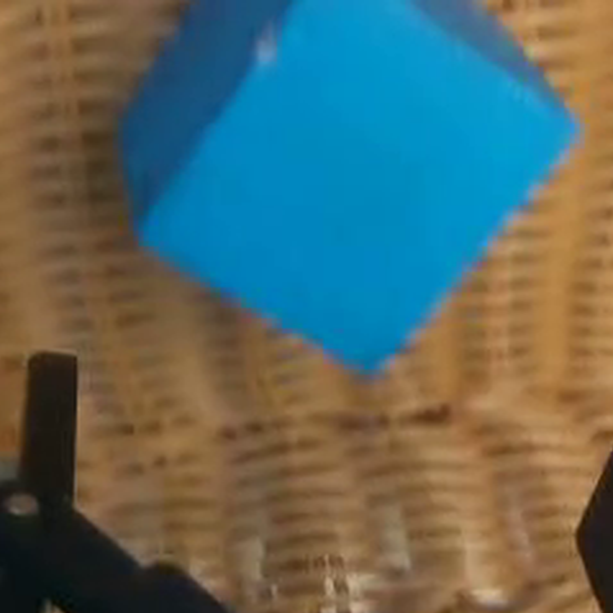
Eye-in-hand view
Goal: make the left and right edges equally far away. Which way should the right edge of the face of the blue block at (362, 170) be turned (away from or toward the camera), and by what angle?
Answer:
Turn it toward the camera by 12°.
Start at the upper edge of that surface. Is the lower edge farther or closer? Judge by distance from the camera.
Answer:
Farther.
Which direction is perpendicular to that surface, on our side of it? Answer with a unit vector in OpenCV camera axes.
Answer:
(0.16, 0.46, -0.87)
